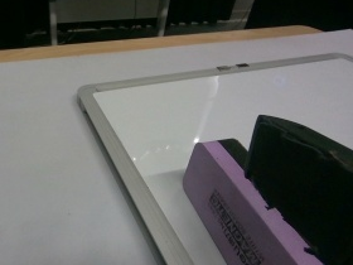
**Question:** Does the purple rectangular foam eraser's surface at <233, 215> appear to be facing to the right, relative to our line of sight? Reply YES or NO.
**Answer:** NO

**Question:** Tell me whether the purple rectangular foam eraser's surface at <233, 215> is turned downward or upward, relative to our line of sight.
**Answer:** downward

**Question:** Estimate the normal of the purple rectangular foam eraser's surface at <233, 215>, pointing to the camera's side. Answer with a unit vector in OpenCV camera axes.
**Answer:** (-0.87, 0.07, -0.49)

